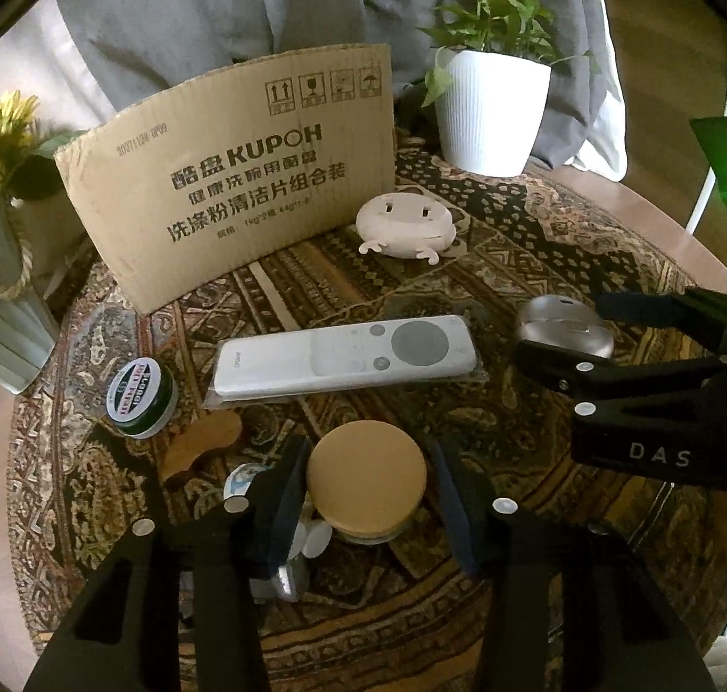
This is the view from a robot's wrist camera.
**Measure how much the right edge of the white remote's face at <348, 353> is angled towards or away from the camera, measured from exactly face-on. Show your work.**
Normal (right, down, forward): x=-0.06, y=-0.58, z=-0.82
Result: towards by 7 degrees

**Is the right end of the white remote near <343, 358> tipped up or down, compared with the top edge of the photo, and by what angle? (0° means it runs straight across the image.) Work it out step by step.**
Ends: right <474, 340>; left <212, 376>
Result: up by 8 degrees

